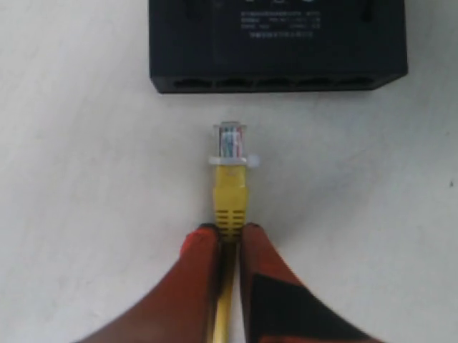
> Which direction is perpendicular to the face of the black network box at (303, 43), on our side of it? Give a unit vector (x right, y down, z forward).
[0.06, 0.05, -1.00]
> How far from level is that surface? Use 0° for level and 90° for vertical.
3°
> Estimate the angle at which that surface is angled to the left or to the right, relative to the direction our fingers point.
right by 3°
